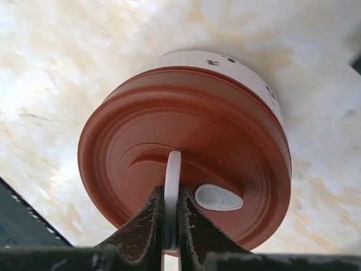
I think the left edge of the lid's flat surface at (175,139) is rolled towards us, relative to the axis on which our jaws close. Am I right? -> No.
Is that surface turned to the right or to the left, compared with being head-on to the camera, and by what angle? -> 14 degrees left.
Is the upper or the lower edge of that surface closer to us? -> Upper.
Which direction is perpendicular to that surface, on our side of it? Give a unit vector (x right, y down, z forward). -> x=-0.19, y=0.49, z=-0.85
